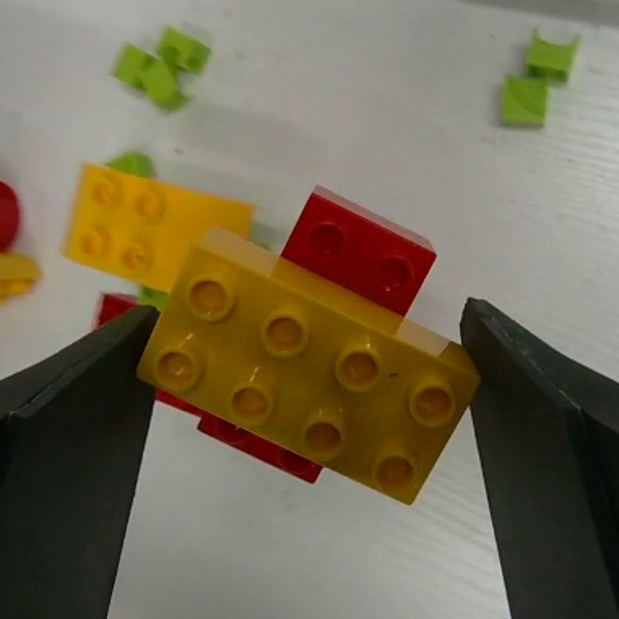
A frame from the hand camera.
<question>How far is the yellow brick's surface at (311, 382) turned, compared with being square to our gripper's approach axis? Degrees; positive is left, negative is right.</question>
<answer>3</answer>
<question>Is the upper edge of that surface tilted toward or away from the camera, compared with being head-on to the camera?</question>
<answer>toward</answer>
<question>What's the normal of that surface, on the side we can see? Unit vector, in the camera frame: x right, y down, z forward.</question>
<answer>x=-0.09, y=0.29, z=-0.95</answer>
